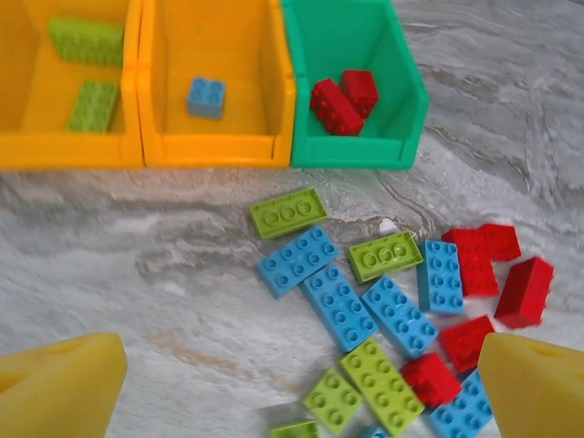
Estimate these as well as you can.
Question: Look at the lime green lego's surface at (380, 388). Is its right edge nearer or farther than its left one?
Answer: farther

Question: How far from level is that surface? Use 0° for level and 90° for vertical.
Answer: 1 deg

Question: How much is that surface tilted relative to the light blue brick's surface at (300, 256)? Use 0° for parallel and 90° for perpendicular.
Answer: 1 deg

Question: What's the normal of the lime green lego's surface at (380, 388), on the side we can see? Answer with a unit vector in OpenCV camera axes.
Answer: [0.19, -0.43, -0.88]

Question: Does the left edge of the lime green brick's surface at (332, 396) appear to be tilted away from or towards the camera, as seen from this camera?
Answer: towards

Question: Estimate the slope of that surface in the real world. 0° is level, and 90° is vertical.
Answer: 2 deg

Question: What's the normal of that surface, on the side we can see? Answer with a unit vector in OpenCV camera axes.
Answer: [0.15, -0.43, -0.89]

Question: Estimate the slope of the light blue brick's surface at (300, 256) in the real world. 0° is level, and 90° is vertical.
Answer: 1 deg

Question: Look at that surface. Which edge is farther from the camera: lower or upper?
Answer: upper

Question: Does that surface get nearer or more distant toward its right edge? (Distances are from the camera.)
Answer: more distant

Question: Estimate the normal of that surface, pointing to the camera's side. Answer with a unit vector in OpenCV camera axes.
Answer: [0.18, -0.42, -0.89]

